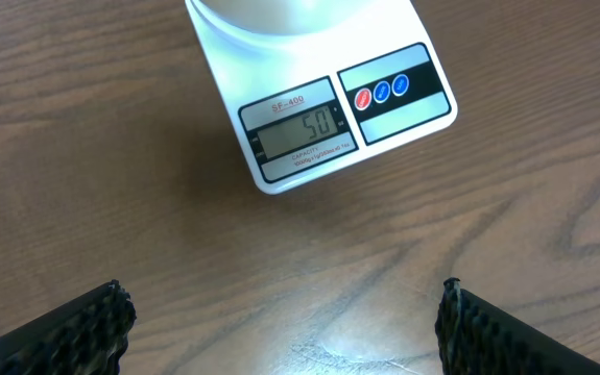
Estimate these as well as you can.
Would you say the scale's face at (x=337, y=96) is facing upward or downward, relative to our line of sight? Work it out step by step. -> Normal (right, down, forward): x=0.14, y=-0.09, z=-0.99
Result: Upward.
